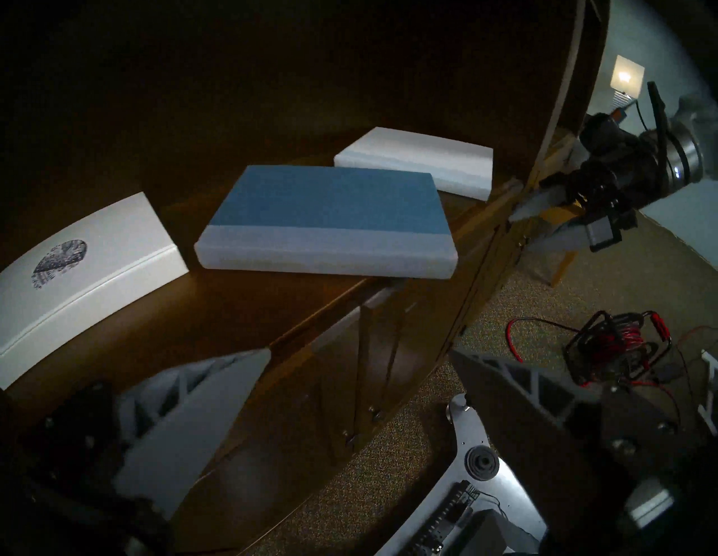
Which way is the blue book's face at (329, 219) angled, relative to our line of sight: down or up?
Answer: up
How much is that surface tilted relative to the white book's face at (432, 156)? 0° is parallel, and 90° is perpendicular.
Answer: 1 degree
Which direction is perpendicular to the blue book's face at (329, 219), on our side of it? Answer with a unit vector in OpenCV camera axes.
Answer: (0.03, -0.69, -0.72)
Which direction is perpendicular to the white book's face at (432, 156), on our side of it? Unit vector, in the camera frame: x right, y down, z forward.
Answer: (0.03, -0.70, -0.72)
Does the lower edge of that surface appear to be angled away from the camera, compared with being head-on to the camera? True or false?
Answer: false
